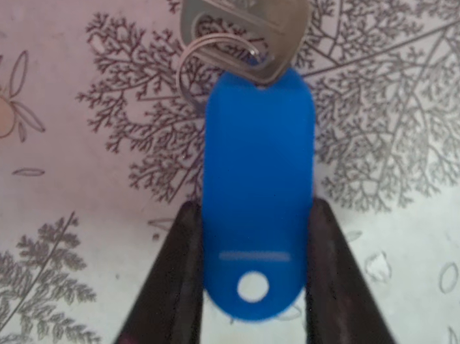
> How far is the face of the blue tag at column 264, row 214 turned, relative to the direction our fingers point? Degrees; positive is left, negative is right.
2
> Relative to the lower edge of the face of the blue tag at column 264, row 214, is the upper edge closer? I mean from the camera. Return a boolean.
true
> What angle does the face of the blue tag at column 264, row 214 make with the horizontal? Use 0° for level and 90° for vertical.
8°
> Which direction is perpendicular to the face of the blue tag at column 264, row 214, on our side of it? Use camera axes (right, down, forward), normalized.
x=-0.07, y=0.46, z=-0.89
